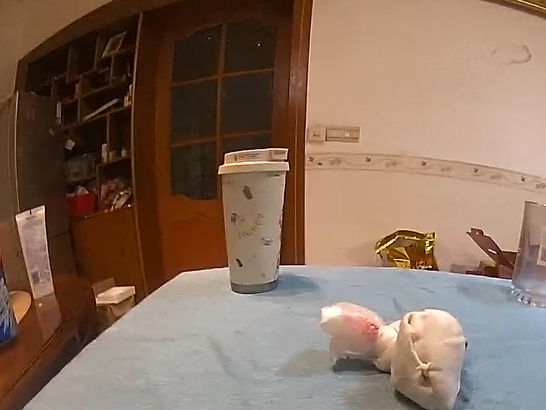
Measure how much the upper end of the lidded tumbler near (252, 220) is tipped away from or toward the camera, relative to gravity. Toward by 5°.
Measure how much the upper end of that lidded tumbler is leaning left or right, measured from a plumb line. Right by 1°.
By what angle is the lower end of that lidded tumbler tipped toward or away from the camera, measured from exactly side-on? Away by 11°.
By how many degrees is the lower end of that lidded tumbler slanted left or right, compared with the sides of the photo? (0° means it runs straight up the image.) 0°.
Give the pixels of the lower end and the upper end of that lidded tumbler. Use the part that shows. (254, 293) and (254, 148)
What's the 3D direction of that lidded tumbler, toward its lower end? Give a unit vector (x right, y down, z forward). [0.01, 0.99, 0.14]
